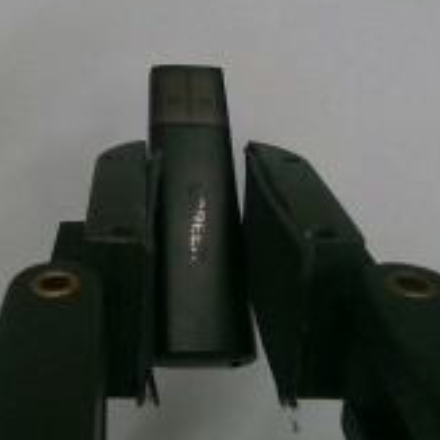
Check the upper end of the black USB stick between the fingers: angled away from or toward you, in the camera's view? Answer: Away from me
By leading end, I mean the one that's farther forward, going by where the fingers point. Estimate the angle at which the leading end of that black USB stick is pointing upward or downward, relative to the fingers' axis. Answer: 45 degrees upward
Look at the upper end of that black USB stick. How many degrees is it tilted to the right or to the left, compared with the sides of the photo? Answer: 5 degrees to the left
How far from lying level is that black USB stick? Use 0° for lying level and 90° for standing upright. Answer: 5 degrees
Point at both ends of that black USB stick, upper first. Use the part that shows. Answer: column 184, row 64 and column 209, row 366
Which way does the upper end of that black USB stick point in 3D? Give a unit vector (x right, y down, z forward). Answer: x=-0.09, y=-0.93, z=0.35
